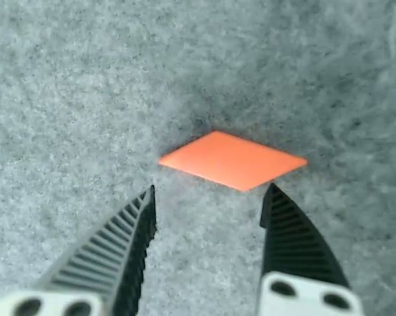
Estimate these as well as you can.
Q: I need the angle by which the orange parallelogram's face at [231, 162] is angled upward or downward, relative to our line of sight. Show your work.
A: Normal (right, down, forward): (-0.05, 0.21, -0.98)
Result: 13 degrees down.
